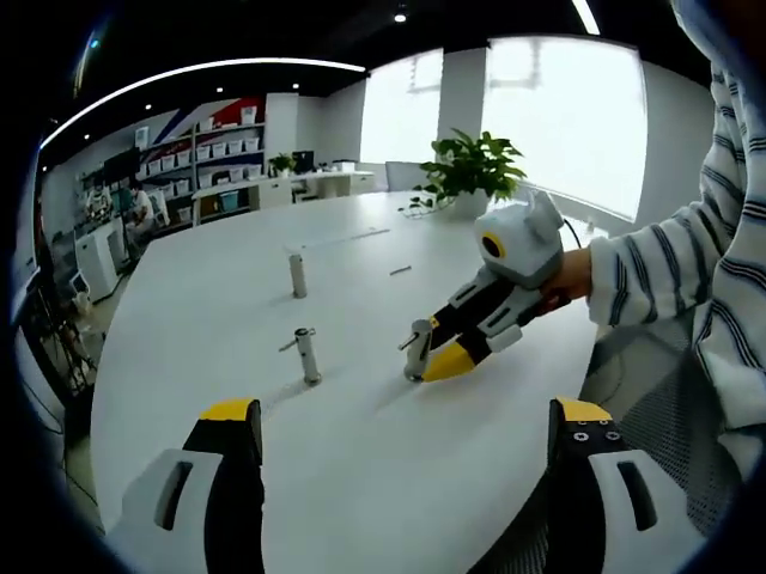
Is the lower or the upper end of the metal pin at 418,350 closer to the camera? the upper end
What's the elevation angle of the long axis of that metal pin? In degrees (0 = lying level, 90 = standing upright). 88 degrees
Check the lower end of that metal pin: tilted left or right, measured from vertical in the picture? left
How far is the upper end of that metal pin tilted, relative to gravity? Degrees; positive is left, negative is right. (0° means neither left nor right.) -1
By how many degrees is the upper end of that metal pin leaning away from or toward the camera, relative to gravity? 2 degrees away from the camera
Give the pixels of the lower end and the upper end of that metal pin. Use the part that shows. 413,381 and 423,319
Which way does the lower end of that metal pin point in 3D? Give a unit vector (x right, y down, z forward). (-0.05, 0.89, 0.46)
